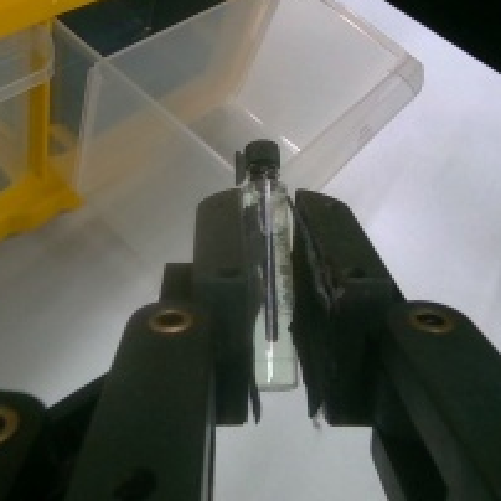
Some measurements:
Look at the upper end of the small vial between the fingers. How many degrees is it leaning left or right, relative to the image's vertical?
4° left

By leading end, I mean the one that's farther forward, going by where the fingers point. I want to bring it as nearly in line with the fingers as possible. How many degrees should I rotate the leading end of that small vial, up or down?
turn it 45° down

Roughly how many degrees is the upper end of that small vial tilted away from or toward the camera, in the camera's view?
22° away

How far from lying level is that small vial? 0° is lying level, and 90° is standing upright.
9°

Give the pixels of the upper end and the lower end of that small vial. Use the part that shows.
[261, 142] and [279, 390]

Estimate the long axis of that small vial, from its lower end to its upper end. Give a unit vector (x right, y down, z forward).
x=-0.05, y=-0.92, z=0.38

